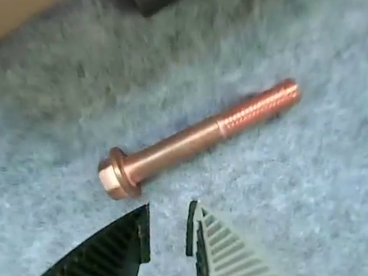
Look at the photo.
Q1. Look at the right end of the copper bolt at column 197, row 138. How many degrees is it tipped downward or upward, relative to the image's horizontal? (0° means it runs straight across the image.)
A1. upward by 26 deg

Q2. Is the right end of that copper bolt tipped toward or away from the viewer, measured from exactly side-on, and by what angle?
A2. toward the viewer by 2 deg

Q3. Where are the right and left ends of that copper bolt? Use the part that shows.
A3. column 299, row 88 and column 102, row 185

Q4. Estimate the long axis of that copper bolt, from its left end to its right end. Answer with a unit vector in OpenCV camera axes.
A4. (0.89, -0.44, -0.07)

